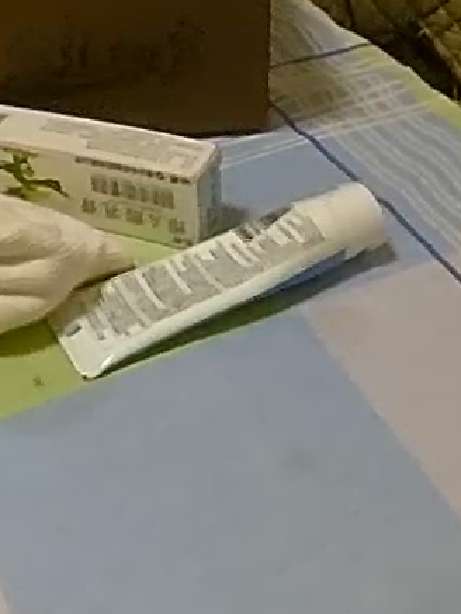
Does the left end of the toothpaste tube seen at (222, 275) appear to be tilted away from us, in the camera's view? no
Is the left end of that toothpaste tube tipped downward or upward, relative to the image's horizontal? down
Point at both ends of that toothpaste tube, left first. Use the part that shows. (60, 348) and (384, 205)
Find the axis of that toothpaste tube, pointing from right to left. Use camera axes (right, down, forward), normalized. (-0.89, 0.40, -0.20)
